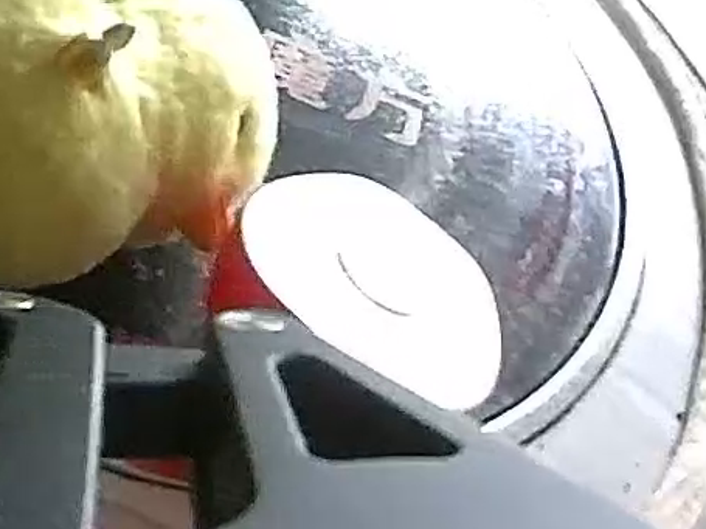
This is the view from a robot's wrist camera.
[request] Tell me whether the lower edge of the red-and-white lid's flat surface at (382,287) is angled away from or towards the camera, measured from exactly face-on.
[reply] Towards
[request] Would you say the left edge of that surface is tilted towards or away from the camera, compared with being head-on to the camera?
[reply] Towards
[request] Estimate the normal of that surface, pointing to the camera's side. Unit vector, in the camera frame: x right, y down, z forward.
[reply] [0.49, -0.70, -0.52]
